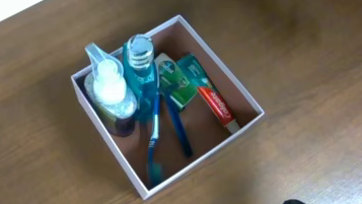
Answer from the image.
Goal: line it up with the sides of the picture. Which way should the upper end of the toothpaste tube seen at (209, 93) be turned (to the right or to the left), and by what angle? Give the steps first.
Ends: upper (184, 56); lower (235, 131)
Result: Turn it right by 35°
